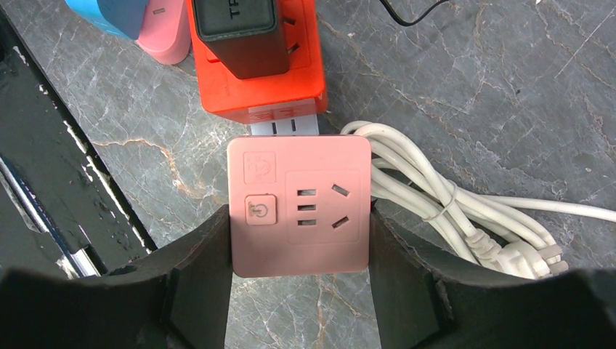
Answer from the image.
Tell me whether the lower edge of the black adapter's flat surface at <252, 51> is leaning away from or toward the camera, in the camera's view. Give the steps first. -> Normal (right, down, forward): (0.13, 0.99, 0.04)
Result: away
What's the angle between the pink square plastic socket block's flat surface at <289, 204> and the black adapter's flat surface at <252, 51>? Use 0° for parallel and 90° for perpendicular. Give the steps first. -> Normal (right, down, forward): (0.11, 0.11, -0.99)
Other normal: (0.13, 0.99, 0.04)
Result: 85°
